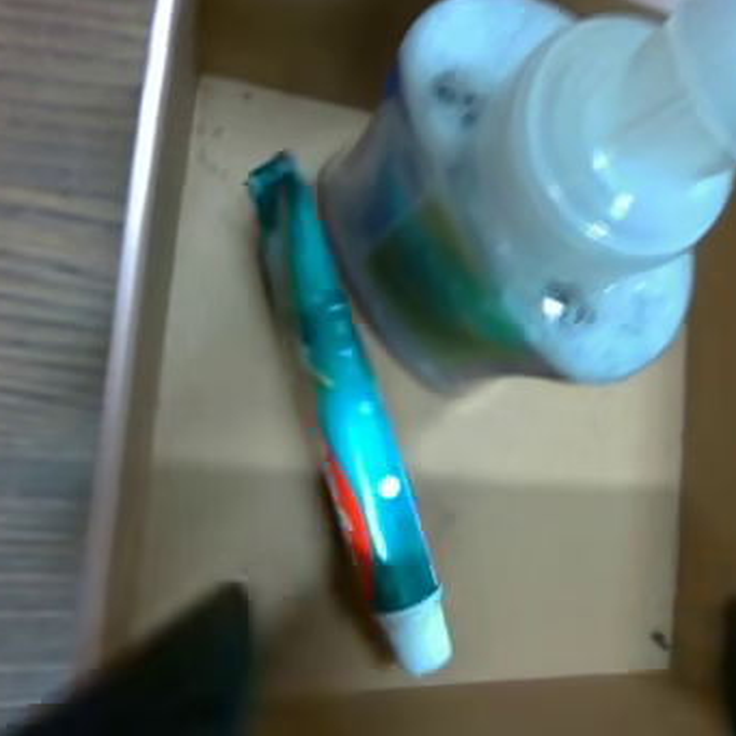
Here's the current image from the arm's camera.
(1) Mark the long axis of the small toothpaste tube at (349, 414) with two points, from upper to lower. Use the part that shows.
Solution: (271, 156) and (429, 673)
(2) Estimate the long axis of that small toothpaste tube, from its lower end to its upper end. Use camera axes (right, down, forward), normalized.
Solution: [-0.29, -0.95, 0.10]
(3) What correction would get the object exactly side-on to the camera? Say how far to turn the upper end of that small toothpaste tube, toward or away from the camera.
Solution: Turn it 3 degrees toward the camera.
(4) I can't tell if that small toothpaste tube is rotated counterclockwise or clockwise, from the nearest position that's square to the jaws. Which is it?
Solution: Counterclockwise.
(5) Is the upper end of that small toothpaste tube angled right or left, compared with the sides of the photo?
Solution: Left.
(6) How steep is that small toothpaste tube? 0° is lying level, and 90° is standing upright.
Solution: 6 degrees.
